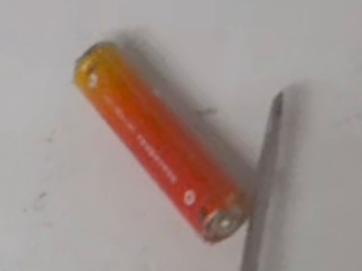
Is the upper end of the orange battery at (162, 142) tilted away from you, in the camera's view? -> yes
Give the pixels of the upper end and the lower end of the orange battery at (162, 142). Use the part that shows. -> (84, 52) and (238, 231)
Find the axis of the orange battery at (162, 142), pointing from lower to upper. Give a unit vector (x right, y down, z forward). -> (-0.59, -0.63, 0.51)
